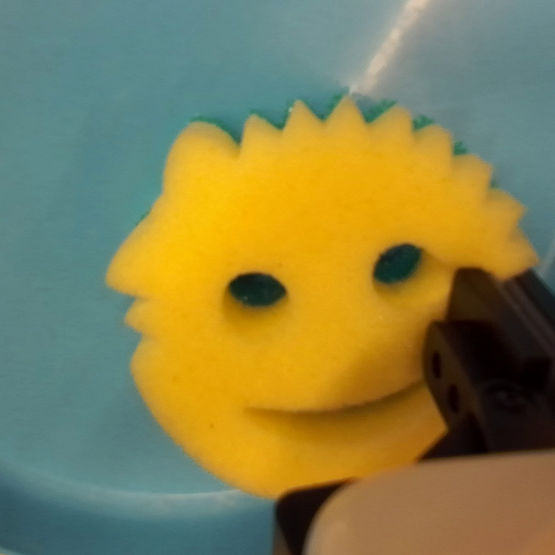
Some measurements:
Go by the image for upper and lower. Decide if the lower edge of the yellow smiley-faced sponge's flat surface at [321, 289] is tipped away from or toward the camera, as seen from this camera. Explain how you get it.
Normal (right, down, forward): (0.08, 0.31, -0.95)
Result: away from the camera
